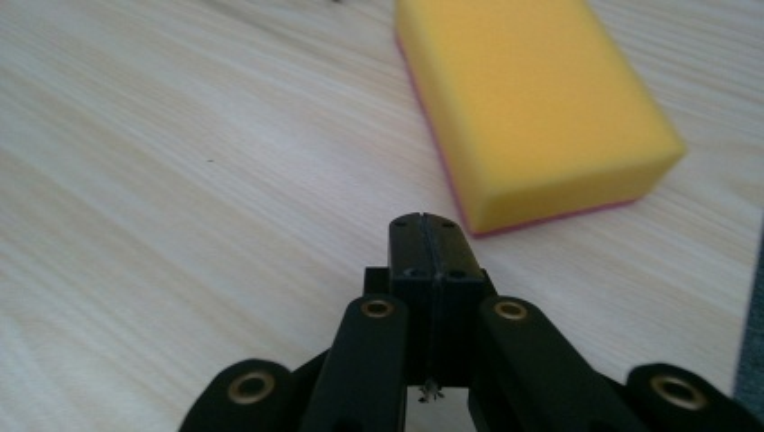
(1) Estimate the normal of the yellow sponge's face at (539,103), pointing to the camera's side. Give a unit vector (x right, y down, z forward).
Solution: x=-0.01, y=-0.42, z=-0.91
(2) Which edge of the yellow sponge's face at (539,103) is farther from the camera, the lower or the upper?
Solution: Upper
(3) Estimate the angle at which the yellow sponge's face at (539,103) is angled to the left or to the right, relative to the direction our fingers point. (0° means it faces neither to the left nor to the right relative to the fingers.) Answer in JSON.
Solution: {"direction": "left", "degrees": 1}
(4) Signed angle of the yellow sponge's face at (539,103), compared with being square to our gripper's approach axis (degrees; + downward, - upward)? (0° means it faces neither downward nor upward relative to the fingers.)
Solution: -43
